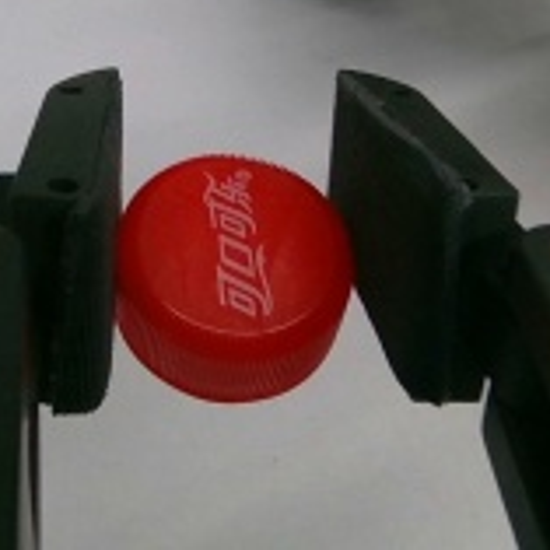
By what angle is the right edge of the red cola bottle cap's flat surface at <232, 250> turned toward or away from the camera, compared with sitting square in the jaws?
5° away from the camera

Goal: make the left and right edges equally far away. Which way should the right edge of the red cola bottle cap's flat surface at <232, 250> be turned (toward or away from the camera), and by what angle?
turn it 10° toward the camera

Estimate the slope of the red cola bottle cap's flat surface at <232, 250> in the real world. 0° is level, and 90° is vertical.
12°

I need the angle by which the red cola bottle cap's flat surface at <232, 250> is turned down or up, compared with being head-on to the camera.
30° up

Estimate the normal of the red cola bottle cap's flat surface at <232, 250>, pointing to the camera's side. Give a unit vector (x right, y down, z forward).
x=0.20, y=-0.47, z=-0.86

